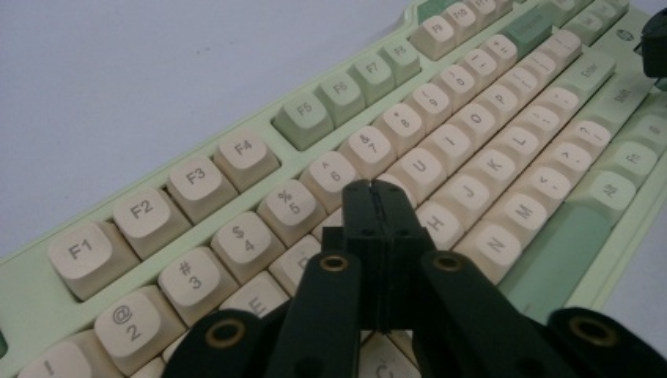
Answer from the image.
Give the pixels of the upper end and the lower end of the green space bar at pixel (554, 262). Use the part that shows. (592, 211) and (519, 311)
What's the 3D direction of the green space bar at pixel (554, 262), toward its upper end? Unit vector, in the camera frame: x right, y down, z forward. x=0.73, y=-0.54, z=0.42
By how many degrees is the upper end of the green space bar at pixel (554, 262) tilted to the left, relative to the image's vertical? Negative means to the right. -36
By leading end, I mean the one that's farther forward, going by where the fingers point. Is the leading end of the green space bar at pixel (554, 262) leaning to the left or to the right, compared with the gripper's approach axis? Right
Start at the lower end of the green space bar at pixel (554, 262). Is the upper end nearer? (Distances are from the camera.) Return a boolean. False
